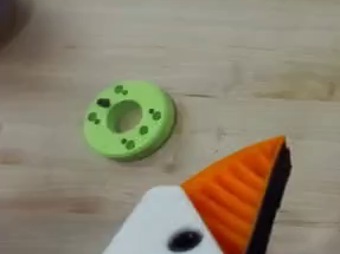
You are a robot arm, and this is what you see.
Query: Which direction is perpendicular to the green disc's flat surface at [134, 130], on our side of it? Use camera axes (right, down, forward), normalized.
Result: [-0.43, -0.34, -0.84]
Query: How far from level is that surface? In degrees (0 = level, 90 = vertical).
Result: 1 degree.
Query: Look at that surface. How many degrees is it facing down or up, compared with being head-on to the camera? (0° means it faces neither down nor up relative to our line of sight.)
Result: 23 degrees up.
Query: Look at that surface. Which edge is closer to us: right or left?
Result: The right edge.
